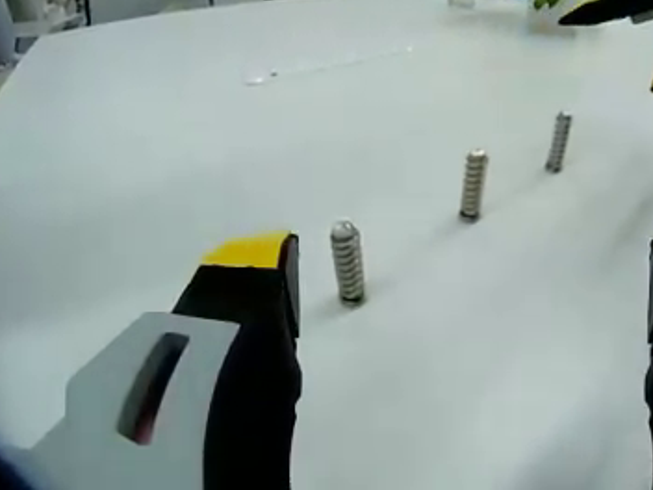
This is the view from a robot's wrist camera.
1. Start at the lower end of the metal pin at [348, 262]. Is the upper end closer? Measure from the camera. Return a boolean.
True
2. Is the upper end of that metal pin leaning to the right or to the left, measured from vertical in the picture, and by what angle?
To the left by 7°
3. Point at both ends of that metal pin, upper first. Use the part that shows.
[344, 221] and [353, 303]
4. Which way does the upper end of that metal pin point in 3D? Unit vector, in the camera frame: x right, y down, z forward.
x=-0.07, y=-0.71, z=-0.70
